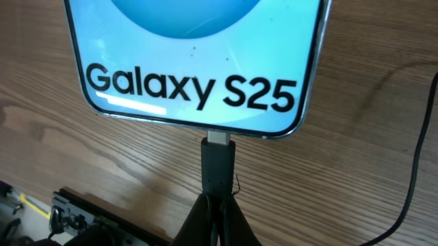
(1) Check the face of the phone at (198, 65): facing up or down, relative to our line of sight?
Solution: Down.
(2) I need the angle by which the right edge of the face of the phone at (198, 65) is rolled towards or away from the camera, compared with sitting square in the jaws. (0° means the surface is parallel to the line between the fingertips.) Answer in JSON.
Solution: {"direction": "towards", "degrees": 12}
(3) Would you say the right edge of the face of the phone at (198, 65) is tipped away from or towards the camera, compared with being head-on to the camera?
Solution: Towards.
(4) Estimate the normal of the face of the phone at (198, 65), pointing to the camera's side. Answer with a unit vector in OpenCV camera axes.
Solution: (-0.21, 0.38, -0.90)
